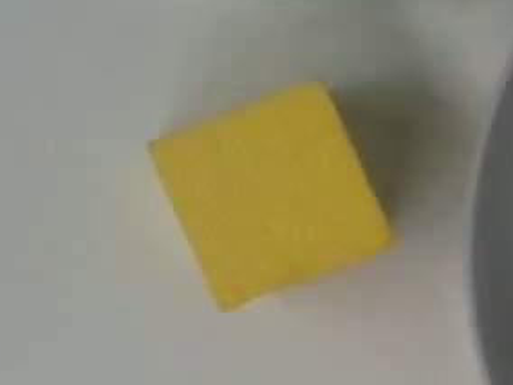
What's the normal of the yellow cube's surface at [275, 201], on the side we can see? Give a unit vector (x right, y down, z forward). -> [0.02, -0.04, -1.00]
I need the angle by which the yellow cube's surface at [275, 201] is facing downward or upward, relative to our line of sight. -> up by 2 deg
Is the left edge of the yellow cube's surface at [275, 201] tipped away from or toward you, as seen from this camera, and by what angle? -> toward by 1 deg
